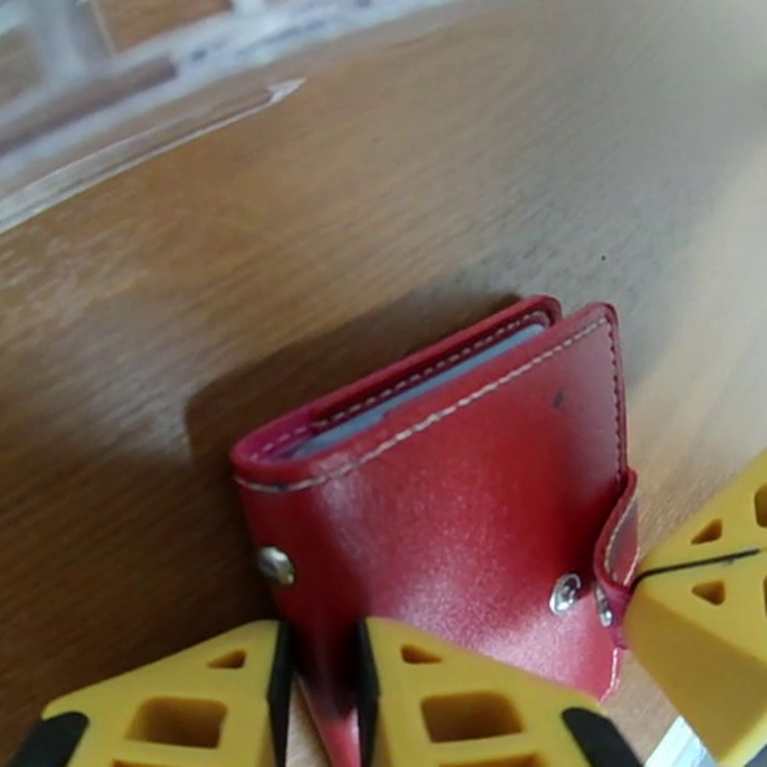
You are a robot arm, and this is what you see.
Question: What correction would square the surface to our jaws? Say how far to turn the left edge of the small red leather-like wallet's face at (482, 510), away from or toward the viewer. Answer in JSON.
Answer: {"turn": "away", "degrees": 33}

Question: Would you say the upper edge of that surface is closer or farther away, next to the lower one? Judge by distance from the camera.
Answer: closer

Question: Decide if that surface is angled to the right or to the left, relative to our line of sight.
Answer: right

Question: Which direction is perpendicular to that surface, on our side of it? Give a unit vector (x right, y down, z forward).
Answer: (0.61, 0.10, -0.78)

